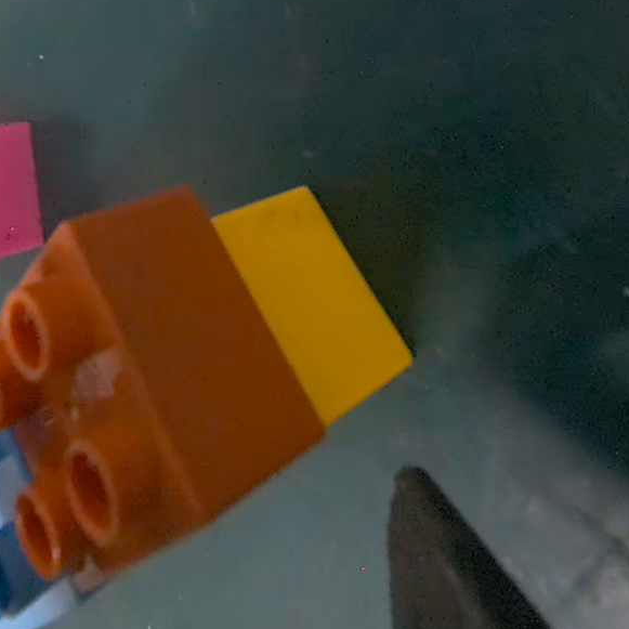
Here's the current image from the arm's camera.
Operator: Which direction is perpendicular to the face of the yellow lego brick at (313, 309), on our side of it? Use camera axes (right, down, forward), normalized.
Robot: x=0.61, y=-0.40, z=-0.68
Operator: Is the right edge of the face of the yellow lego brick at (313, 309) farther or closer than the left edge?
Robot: farther
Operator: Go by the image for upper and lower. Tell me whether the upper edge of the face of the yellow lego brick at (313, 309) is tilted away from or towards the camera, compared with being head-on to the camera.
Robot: away from the camera
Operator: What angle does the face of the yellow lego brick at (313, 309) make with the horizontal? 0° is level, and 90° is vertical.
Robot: 88 deg
